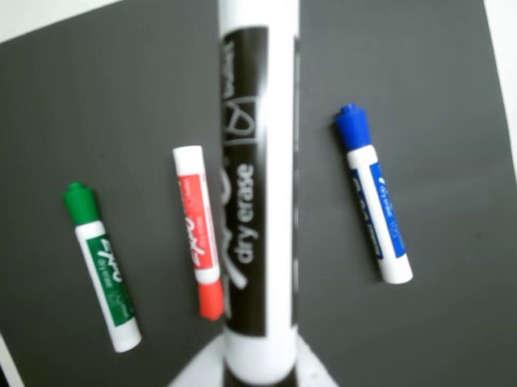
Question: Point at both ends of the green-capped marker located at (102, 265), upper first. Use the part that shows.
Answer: (73, 182) and (132, 348)

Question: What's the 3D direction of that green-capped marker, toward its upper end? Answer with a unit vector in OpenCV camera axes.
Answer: x=-0.27, y=-0.96, z=-0.08

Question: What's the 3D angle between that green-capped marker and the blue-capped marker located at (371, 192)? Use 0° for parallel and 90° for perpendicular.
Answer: 2°

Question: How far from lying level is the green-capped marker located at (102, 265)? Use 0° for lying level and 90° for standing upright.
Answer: 1°

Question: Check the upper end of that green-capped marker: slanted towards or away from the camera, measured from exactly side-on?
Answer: towards the camera

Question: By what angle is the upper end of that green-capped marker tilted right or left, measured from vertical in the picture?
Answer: 19° left

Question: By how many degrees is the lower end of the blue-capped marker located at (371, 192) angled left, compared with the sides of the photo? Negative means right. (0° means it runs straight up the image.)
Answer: -16

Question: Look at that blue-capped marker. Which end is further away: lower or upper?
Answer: the lower end

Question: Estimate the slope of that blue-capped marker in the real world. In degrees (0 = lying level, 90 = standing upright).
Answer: 1°

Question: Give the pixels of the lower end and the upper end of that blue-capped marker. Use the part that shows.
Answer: (397, 284) and (347, 105)

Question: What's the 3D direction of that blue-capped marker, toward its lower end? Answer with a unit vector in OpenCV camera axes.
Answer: x=0.30, y=0.95, z=0.08

